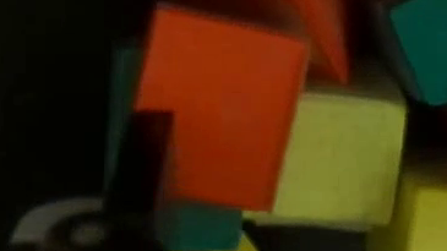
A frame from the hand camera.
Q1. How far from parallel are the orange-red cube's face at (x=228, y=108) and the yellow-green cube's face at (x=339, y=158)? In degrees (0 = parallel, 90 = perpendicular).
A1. 9°

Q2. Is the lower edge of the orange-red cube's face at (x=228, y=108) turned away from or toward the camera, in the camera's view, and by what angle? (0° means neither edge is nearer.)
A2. 6° away

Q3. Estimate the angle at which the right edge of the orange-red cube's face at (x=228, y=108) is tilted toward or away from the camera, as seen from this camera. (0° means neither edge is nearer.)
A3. 8° away

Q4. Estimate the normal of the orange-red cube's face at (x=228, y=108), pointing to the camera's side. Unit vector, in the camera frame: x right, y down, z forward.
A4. x=0.13, y=0.13, z=-0.98

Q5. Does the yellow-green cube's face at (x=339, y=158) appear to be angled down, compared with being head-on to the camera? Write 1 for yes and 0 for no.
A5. 1

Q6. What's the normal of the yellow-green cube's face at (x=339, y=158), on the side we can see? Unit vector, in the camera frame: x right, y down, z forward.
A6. x=0.06, y=0.28, z=-0.96

